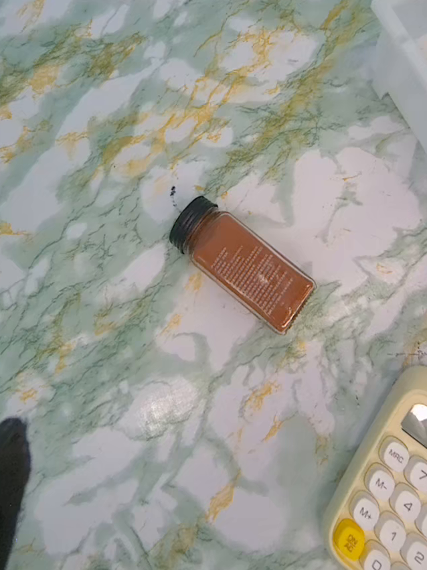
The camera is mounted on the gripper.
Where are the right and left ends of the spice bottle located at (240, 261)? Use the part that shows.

(299, 314) and (182, 211)

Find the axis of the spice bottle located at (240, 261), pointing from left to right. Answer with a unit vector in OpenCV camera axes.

[0.75, 0.64, -0.16]

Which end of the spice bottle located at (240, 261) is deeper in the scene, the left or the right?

Left

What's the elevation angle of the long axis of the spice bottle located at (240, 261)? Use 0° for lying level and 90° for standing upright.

1°

